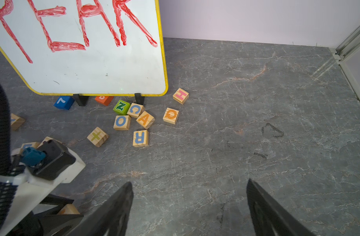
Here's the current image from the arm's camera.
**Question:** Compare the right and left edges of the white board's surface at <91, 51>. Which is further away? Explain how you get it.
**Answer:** Normal (right, down, forward): [-0.08, 0.61, -0.79]
Result: Left.

